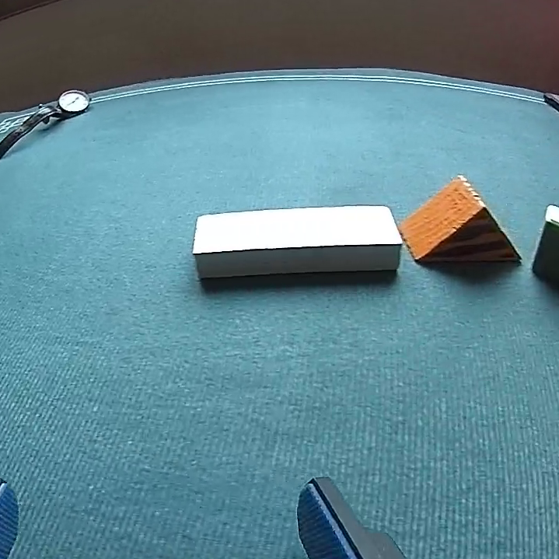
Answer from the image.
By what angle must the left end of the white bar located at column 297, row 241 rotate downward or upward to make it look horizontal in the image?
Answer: Turn it up by 3 degrees
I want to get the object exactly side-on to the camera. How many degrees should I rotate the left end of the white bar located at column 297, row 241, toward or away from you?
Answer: Turn it away from me by 3 degrees
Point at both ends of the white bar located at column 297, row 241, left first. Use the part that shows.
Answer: column 192, row 249 and column 401, row 237
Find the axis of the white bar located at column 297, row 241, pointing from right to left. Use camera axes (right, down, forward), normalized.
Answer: (-1.00, 0.07, -0.01)
